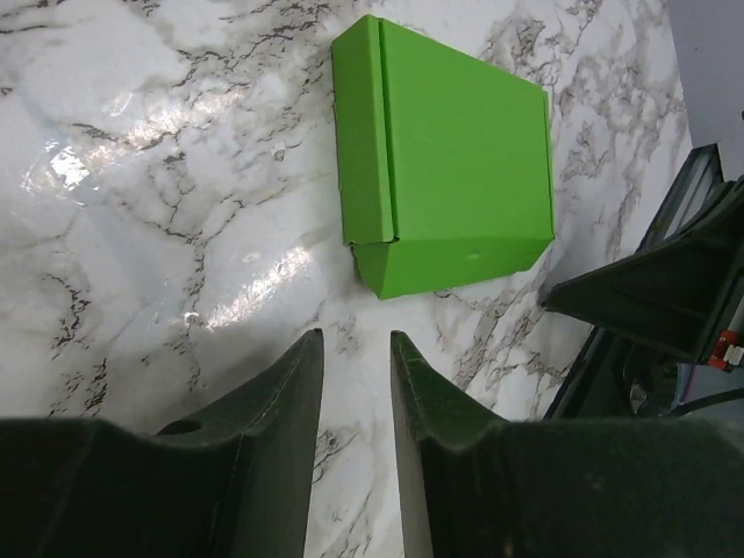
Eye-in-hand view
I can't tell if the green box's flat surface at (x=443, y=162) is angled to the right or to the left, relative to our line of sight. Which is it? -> right
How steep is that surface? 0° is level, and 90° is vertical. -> 1 degree
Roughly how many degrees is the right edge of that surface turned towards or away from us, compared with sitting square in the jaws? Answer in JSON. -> {"direction": "away", "degrees": 41}
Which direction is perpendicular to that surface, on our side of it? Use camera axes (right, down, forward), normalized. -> [0.65, -0.04, -0.76]
